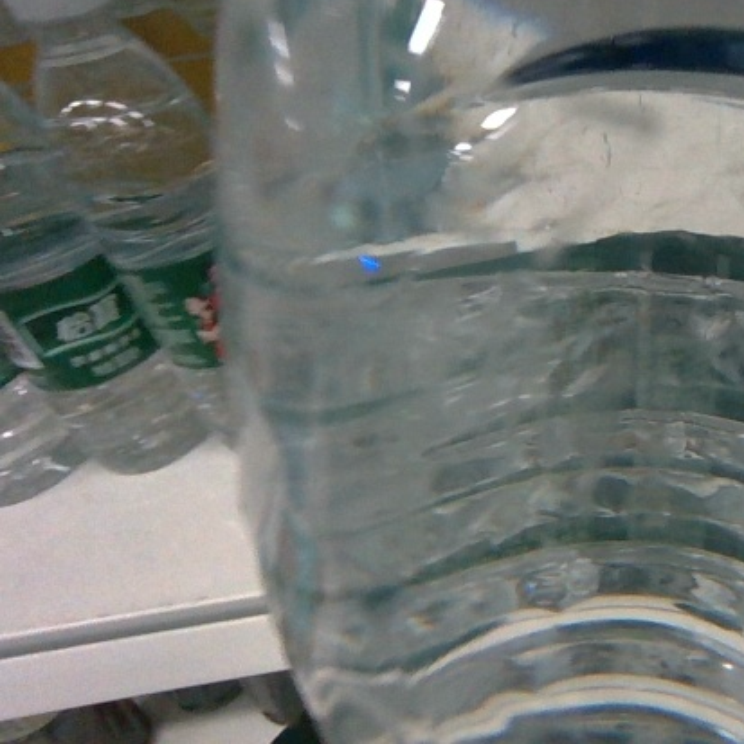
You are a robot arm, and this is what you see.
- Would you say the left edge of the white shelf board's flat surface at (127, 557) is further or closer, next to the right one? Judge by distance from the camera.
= Further
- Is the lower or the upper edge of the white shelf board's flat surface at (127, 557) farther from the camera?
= Upper
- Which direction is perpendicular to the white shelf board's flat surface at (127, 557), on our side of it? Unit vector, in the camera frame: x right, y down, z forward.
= x=-0.29, y=-0.76, z=-0.59
